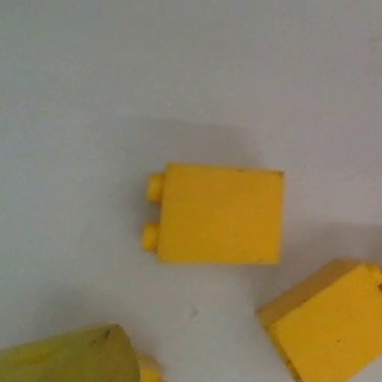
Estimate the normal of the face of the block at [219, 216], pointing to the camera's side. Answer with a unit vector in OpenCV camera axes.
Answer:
(0.08, -0.05, -1.00)
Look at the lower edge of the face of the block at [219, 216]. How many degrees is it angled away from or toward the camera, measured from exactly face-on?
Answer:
toward the camera by 1°
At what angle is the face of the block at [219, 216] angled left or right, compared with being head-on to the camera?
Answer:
right by 7°
